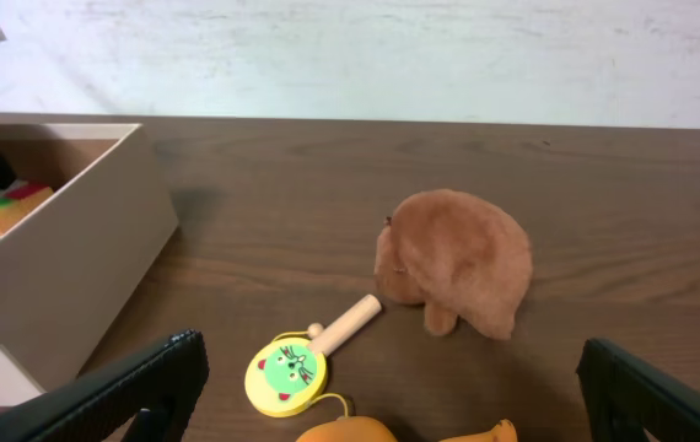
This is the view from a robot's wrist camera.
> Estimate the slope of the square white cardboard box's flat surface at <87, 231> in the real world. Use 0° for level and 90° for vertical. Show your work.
Normal (right, down, forward): (1.00, 0.03, -0.04)
Up: (-0.05, -0.81, -0.59)
Result: 87 deg
